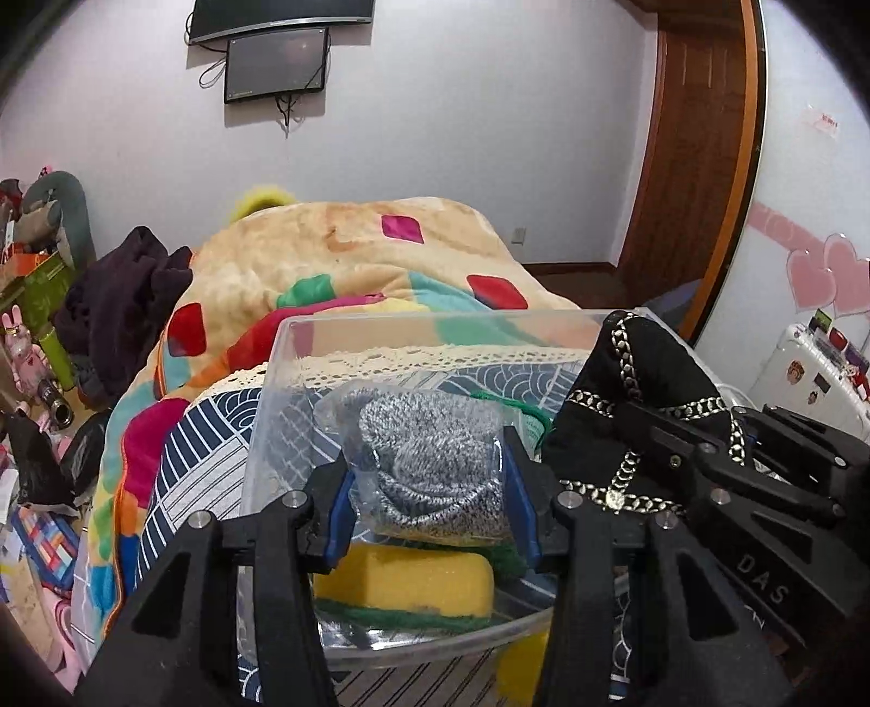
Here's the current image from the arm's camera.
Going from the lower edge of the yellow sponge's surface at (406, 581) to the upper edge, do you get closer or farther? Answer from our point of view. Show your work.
Normal (right, down, forward): [0.01, -0.83, -0.55]
Result: farther
